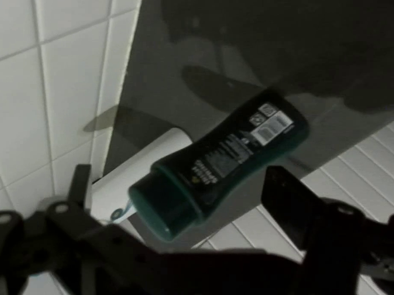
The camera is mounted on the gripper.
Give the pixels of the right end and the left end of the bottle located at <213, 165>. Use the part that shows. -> <292, 105> and <142, 220>
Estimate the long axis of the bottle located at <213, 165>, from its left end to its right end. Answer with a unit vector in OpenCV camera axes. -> (0.68, -0.49, 0.55)
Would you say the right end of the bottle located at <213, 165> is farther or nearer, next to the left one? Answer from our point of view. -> farther
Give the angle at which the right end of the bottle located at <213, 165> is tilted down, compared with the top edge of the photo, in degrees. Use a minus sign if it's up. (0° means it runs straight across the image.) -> -37
